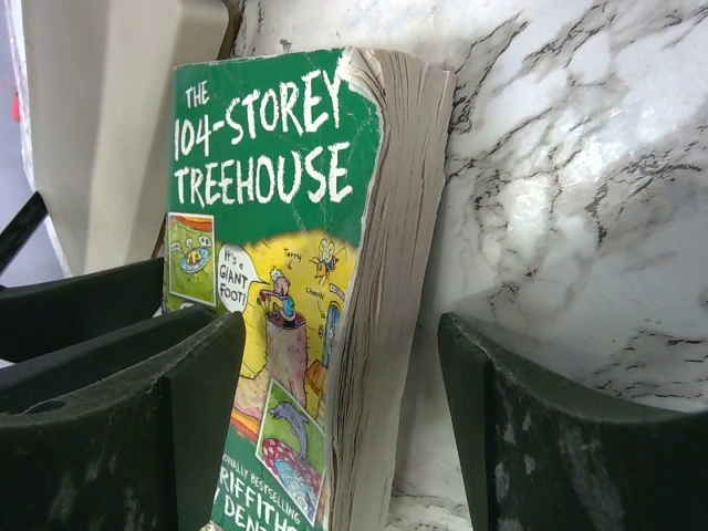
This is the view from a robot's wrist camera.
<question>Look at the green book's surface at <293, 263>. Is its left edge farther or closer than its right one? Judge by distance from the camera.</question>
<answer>farther</answer>
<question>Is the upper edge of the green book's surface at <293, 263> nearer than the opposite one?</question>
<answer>yes</answer>
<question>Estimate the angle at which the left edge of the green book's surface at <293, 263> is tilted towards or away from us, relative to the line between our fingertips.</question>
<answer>44° away</answer>
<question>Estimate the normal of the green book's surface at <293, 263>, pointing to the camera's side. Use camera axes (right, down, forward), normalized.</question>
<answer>(-0.70, 0.11, -0.70)</answer>
